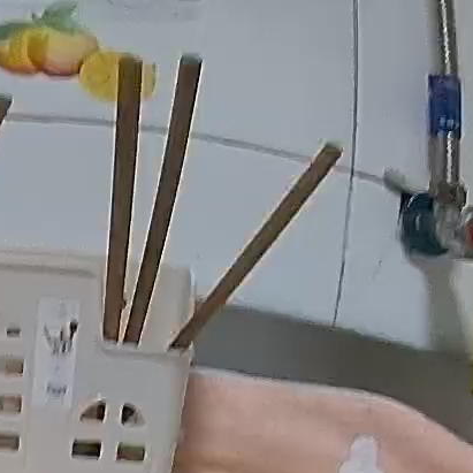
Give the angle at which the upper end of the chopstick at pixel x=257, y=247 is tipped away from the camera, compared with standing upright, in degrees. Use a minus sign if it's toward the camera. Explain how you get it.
Ends: upper x=337, y=145; lower x=174, y=350
Axis, lower to upper (right, down, forward): (0.57, -0.74, -0.35)
Up: (0.15, -0.99, -0.03)
Result: -21

